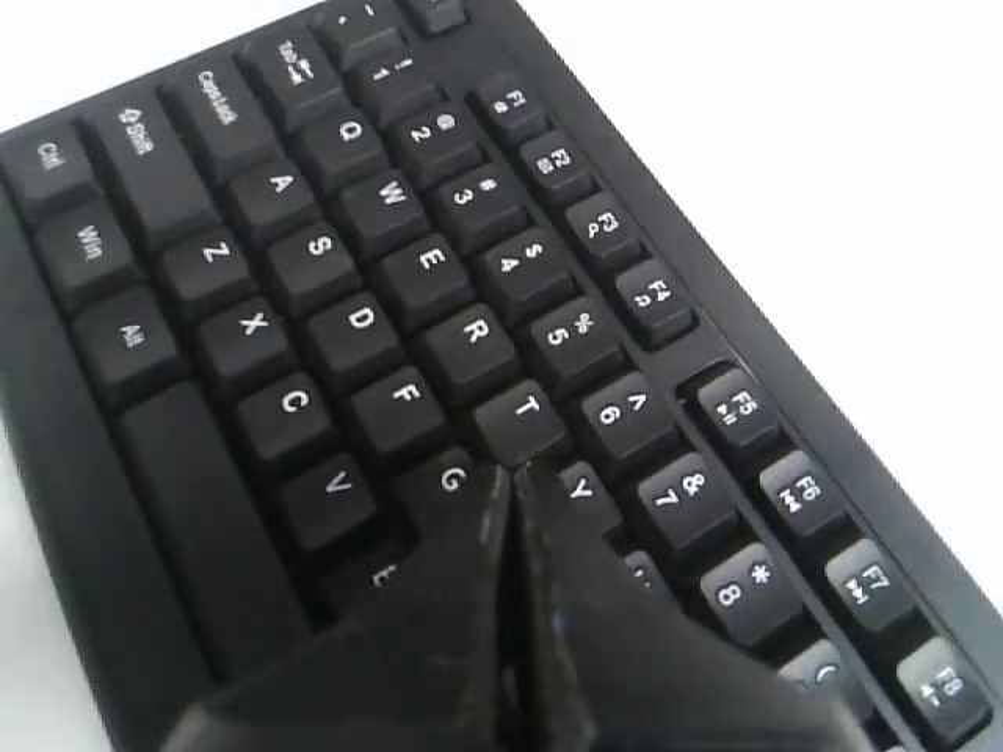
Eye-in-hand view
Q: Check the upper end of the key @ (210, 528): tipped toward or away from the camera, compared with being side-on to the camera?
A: Away from the camera
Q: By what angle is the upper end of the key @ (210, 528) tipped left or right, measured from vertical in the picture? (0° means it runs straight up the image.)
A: Left by 22°
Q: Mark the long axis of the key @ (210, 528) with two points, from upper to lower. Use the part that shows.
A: (154, 394) and (266, 665)
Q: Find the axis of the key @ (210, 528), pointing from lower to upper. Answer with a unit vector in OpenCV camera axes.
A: [-0.49, -0.83, 0.28]
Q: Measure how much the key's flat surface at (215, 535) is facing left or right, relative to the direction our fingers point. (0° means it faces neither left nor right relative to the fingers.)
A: Left by 4°
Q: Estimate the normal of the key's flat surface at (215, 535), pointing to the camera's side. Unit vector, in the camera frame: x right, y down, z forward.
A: [-0.03, -0.31, -0.95]
